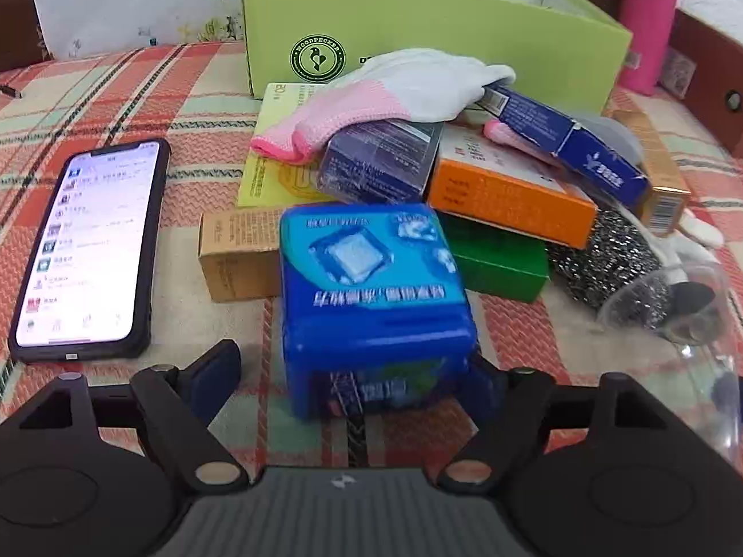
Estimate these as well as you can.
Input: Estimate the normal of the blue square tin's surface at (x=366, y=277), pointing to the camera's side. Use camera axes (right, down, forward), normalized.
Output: (0.12, -0.56, -0.82)
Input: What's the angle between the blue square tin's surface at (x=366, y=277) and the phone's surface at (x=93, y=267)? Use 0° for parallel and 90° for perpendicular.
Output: 3°
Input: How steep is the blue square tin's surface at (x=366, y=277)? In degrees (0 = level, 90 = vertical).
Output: 3°
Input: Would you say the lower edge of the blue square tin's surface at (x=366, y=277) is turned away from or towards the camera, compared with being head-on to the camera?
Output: towards
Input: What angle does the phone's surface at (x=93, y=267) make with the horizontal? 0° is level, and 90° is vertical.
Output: 1°
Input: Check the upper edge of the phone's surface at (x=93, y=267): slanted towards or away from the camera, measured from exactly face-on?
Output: away
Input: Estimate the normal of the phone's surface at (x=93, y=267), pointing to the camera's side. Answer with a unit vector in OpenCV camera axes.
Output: (0.10, -0.59, -0.80)
